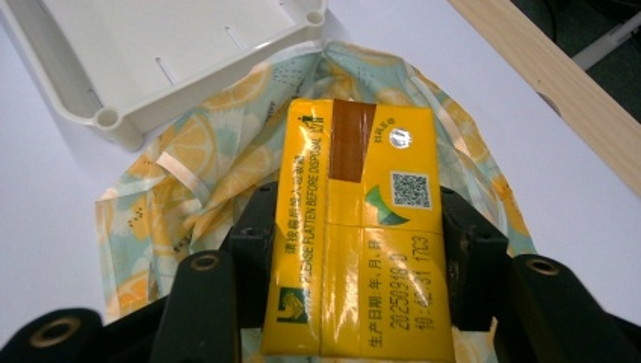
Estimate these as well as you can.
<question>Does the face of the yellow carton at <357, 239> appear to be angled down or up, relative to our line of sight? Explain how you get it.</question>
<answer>Normal (right, down, forward): [0.03, -0.39, -0.92]
Result: up</answer>
